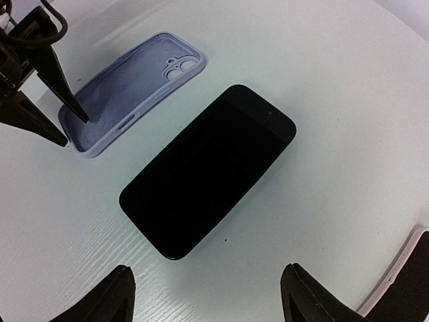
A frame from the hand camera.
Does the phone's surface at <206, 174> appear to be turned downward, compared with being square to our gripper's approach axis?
nope
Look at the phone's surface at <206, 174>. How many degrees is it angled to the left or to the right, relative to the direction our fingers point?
7° left
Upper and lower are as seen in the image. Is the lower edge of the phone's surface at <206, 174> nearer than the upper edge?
yep
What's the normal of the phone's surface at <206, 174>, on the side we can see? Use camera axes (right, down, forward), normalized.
(-0.07, -0.31, -0.95)
